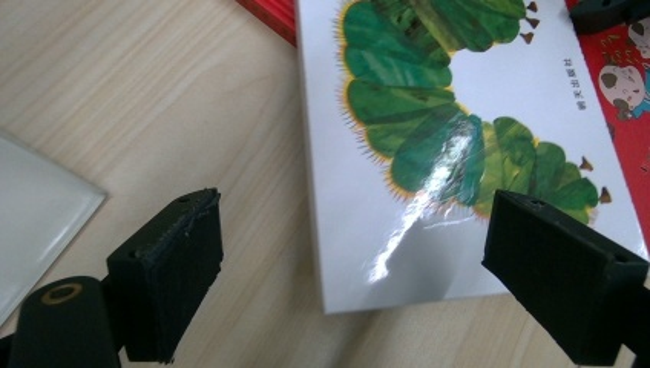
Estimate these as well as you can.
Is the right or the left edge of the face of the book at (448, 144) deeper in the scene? right
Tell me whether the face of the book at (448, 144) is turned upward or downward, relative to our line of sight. up
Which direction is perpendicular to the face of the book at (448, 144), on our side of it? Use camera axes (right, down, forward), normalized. [0.14, -0.22, -0.97]
